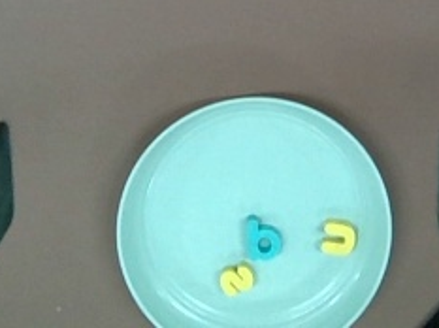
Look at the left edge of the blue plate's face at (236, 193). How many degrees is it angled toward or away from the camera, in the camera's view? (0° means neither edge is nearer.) 1 deg away.
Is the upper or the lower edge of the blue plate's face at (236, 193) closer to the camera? Upper.
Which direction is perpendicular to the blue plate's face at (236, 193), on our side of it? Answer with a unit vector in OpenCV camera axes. (-0.05, 0.38, -0.92)
